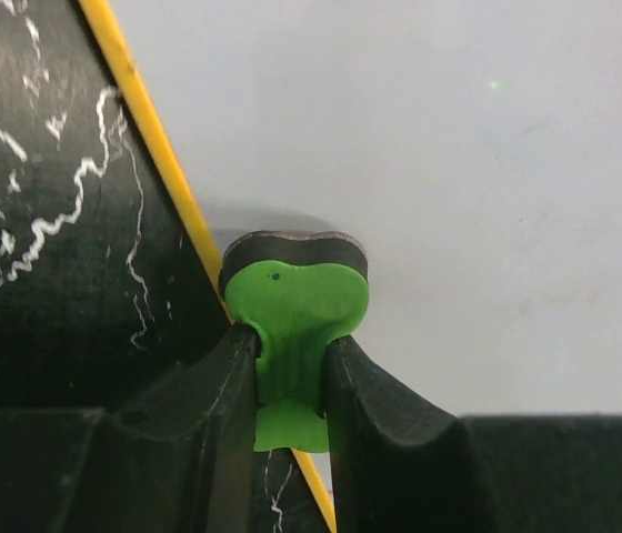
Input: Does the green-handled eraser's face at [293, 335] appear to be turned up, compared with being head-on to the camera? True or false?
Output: False.
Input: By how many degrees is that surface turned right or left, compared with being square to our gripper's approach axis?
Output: 0 deg.
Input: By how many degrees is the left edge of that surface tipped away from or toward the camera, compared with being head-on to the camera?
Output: 0 deg.
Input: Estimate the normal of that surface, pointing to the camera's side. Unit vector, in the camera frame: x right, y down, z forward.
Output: (0.03, 0.36, -0.93)
